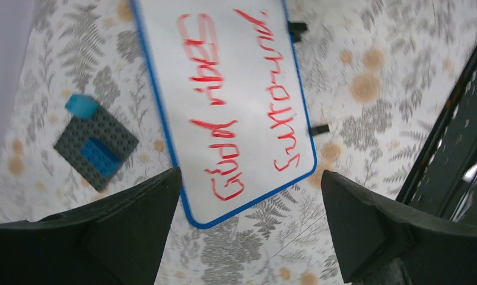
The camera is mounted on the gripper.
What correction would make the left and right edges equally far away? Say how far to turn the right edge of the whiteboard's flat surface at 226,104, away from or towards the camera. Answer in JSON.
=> {"turn": "towards", "degrees": 34}
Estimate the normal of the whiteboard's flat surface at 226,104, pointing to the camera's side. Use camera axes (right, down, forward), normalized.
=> (0.59, -0.07, -0.80)
